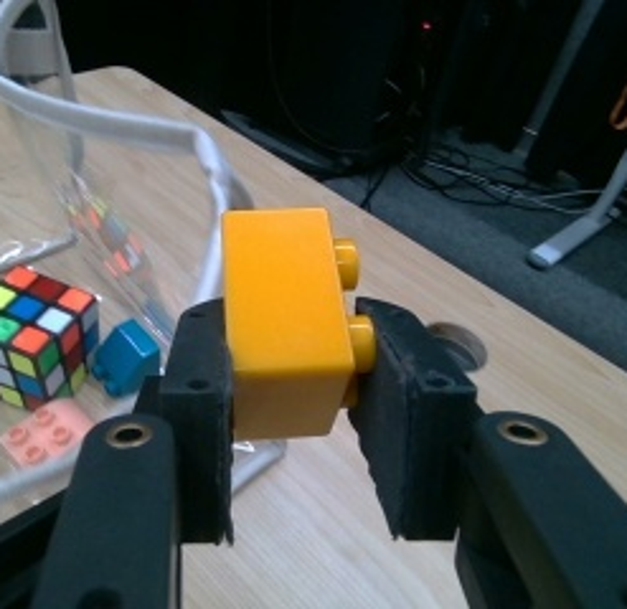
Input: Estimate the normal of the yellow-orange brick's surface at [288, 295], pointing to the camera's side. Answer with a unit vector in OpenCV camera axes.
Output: (0.10, -0.44, -0.89)
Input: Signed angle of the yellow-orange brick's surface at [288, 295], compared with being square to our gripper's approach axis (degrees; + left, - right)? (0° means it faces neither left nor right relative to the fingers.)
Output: 1
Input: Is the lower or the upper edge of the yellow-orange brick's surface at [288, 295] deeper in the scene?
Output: The upper edge.
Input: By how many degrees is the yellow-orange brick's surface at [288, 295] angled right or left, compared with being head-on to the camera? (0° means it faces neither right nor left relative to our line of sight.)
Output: 4 deg right.
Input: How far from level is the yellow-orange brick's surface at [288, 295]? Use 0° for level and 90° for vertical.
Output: 21 deg.
